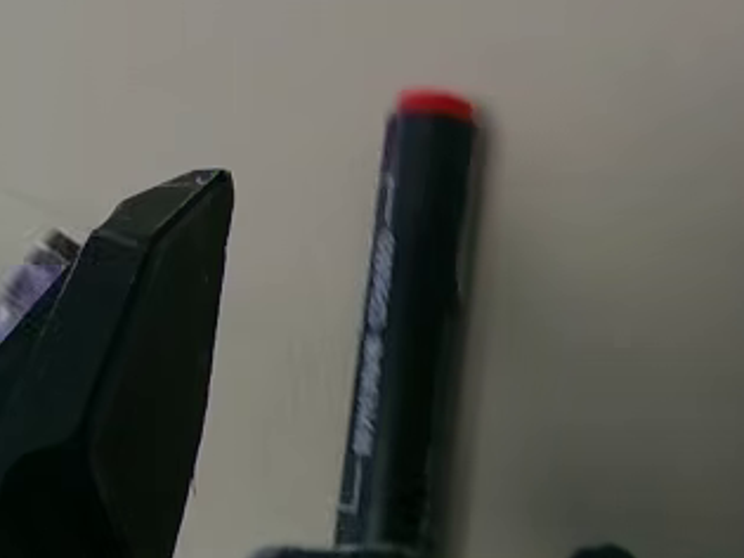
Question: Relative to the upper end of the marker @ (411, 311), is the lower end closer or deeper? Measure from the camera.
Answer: closer

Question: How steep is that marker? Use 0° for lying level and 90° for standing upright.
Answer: 2°

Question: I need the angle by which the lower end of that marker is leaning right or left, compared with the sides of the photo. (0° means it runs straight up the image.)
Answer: 6° left

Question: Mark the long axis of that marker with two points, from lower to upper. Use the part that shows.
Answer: (387, 550) and (432, 90)

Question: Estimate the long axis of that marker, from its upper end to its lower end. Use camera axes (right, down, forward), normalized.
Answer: [-0.11, 0.97, -0.22]

